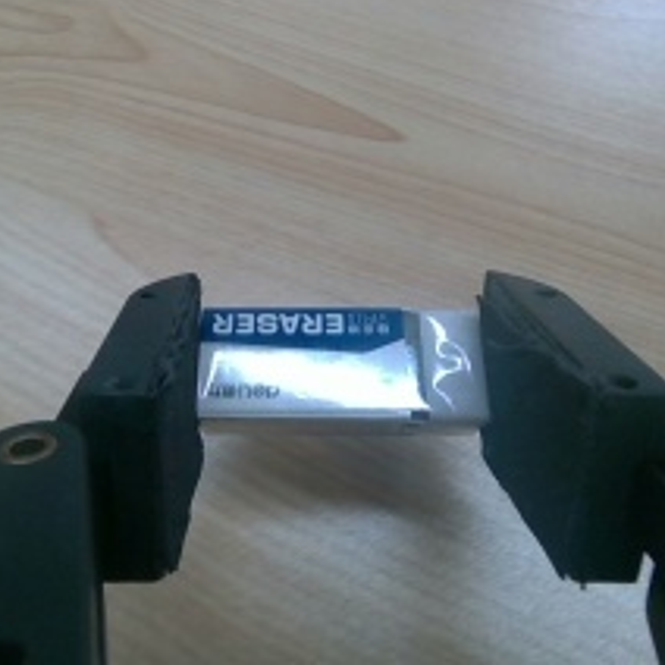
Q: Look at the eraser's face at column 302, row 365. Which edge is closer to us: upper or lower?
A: the lower edge
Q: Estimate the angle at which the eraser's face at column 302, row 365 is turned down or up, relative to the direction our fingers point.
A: 41° up
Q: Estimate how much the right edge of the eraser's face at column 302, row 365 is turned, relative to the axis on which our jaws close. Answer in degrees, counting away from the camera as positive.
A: -3
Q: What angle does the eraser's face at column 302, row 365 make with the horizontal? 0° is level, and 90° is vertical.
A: 4°
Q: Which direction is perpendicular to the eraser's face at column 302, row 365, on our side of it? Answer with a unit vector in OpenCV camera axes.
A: (0.02, -0.34, -0.94)
